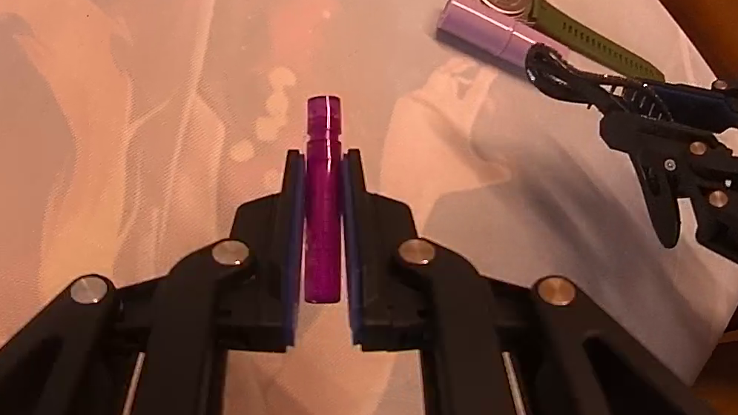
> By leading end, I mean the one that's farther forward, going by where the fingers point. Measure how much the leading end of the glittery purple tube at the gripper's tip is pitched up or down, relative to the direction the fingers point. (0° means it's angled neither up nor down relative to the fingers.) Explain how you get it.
Ends: upper (323, 95); lower (323, 302)
Axis, lower to upper (right, down, forward): (-0.04, -0.97, 0.23)
Fingers: (-0.10, -0.57, 0.82)
Result: 42° up.
